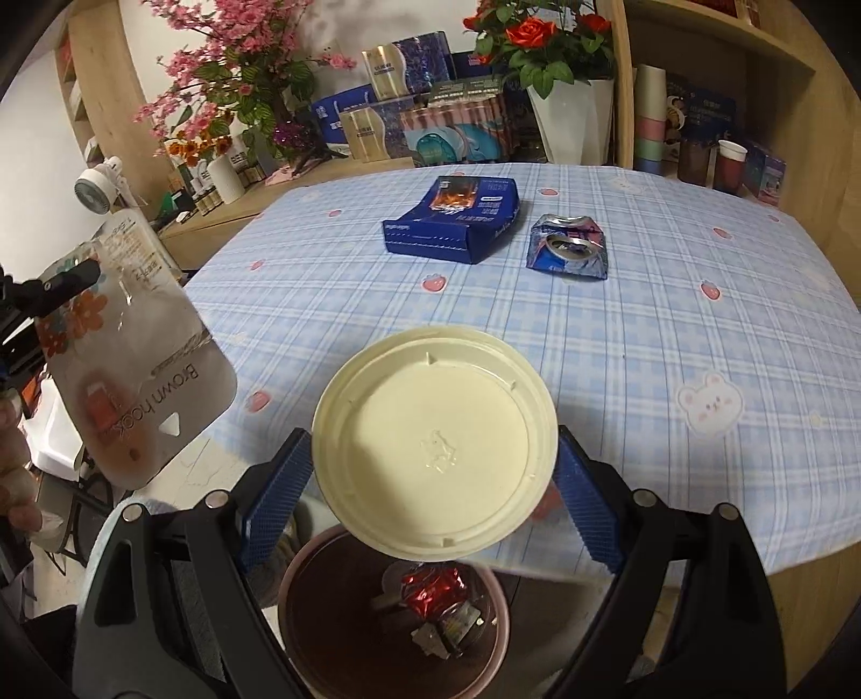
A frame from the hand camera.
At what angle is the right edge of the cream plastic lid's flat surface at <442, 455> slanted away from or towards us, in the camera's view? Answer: towards us by 7 degrees
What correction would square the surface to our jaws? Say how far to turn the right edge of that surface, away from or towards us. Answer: turn it away from us by 9 degrees
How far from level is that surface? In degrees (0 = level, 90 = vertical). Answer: 9 degrees
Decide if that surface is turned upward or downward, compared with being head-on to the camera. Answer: upward
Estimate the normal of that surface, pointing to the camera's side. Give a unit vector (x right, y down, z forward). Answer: (-0.16, -0.52, -0.84)
